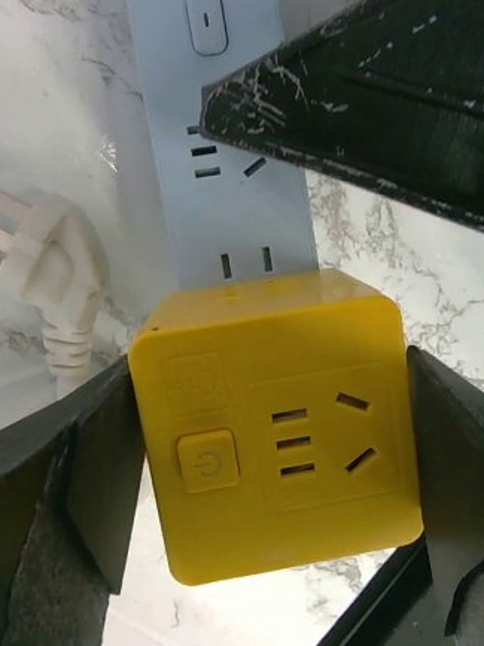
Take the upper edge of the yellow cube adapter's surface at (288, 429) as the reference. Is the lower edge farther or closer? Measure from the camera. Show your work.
Normal (right, down, forward): x=0.01, y=0.19, z=-0.98
Result: farther

